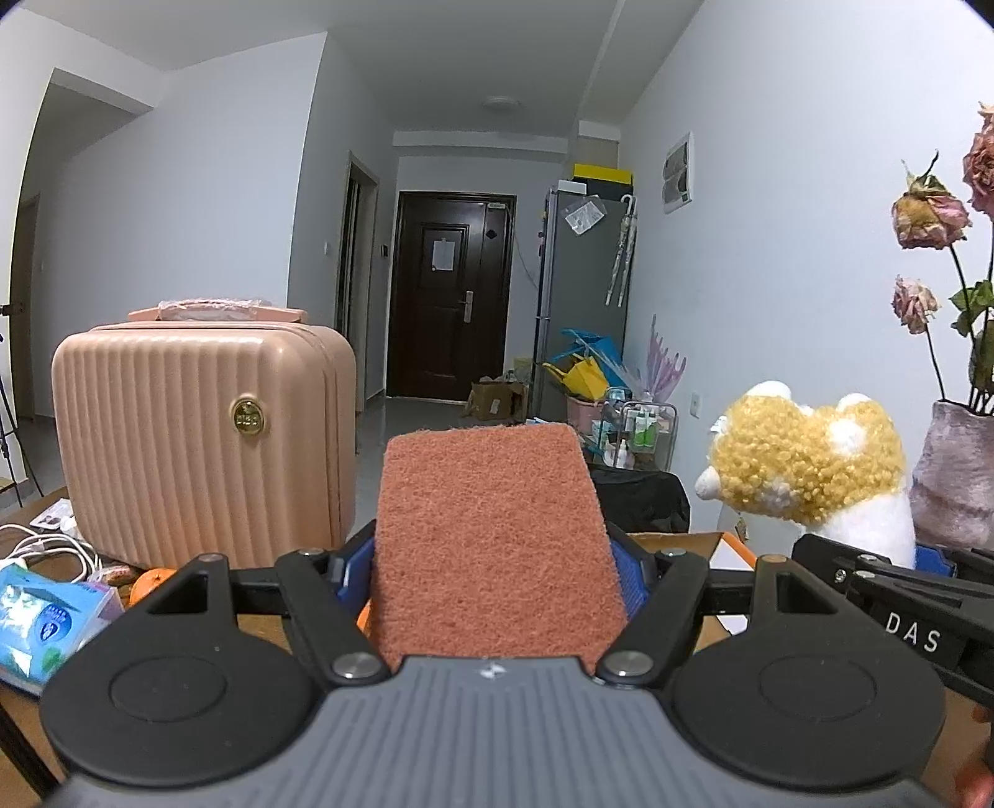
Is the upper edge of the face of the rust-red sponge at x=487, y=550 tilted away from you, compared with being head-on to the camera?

Yes

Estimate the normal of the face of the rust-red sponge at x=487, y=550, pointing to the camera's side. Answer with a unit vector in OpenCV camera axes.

x=-0.02, y=-0.75, z=-0.67

